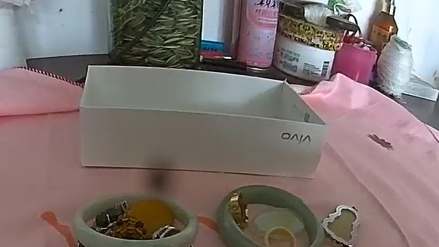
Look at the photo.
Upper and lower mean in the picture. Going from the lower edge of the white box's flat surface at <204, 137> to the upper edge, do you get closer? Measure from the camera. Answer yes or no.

Yes.

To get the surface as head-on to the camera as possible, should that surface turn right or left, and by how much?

Turn it left by 12 degrees.

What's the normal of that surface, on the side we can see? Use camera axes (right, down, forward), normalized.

(0.22, 0.42, -0.88)

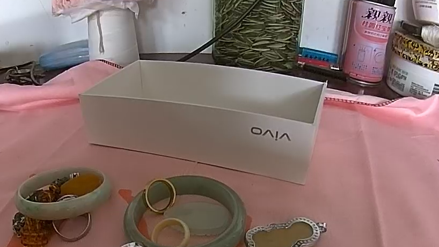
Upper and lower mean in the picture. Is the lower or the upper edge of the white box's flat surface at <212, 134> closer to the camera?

The upper edge.

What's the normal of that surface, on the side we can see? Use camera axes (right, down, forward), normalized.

(-0.34, 0.39, -0.86)

